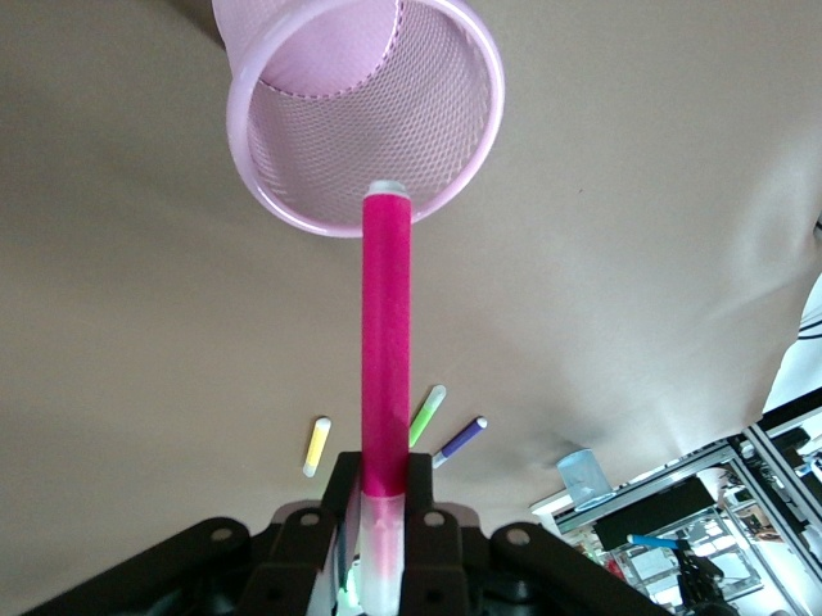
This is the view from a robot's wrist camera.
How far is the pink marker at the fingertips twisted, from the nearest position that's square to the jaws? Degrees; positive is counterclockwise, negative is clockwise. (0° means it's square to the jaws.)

-2

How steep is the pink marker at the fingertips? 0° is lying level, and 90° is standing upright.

49 degrees

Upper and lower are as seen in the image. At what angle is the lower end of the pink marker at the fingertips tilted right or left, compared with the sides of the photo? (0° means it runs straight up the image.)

Left by 1 degree

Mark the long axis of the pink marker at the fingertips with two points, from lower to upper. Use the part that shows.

(381, 615) and (387, 181)

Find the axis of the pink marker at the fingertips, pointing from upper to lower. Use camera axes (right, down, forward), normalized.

x=-0.02, y=1.00, z=0.02

